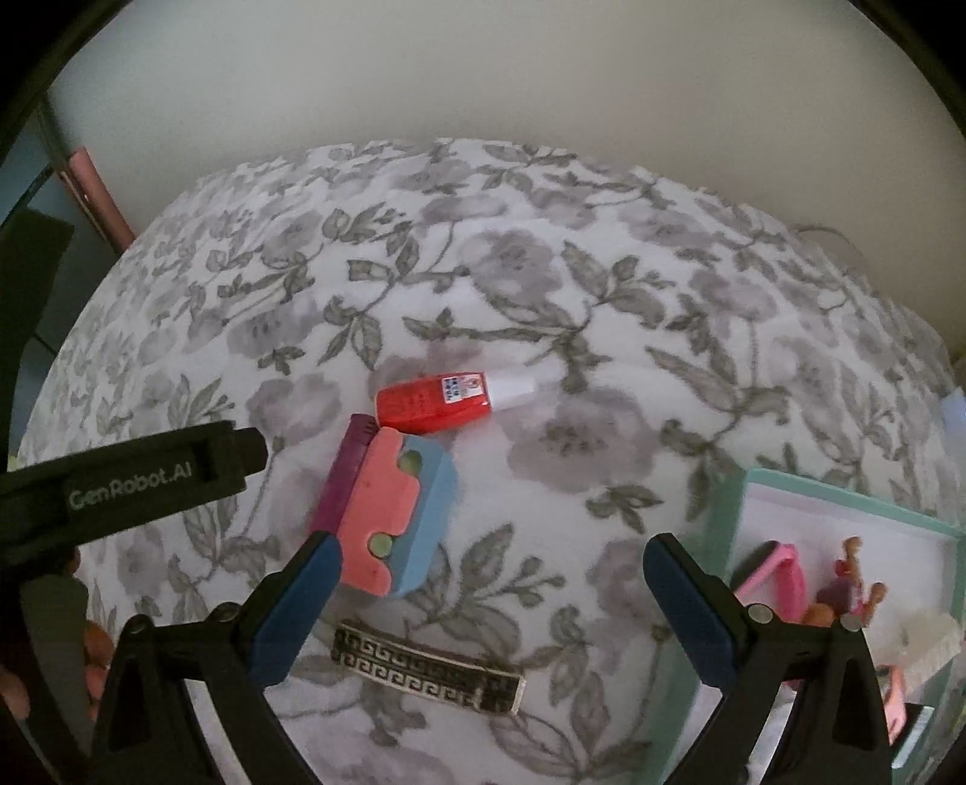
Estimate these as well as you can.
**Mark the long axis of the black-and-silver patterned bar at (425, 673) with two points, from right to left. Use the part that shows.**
(522, 698) and (332, 637)

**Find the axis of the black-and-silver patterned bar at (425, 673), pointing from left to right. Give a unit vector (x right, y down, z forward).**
[0.96, 0.17, -0.21]

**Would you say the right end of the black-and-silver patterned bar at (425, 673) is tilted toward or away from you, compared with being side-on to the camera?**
toward

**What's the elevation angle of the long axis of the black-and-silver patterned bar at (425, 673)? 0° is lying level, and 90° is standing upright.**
1°

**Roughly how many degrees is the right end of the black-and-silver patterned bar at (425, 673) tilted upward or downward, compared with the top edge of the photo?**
18° down

